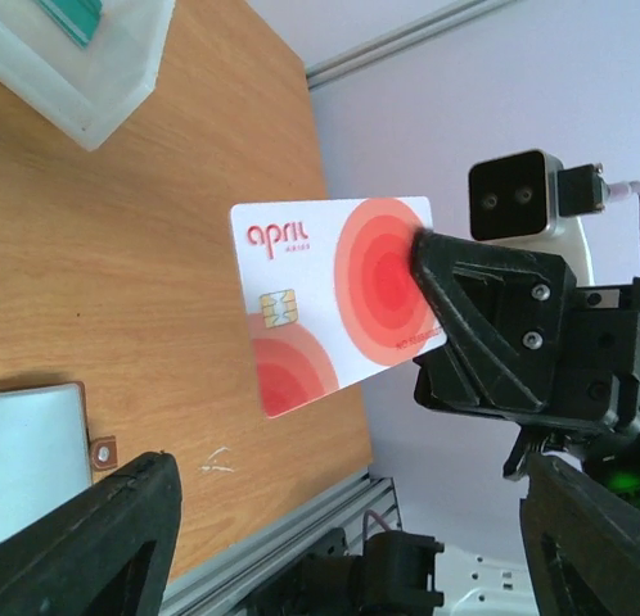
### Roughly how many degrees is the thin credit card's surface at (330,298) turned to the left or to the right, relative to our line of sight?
46° right.

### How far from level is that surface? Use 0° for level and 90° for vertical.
22°.

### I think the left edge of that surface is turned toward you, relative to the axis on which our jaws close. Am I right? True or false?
True.

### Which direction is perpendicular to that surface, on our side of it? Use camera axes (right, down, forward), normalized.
x=0.71, y=-0.02, z=-0.71

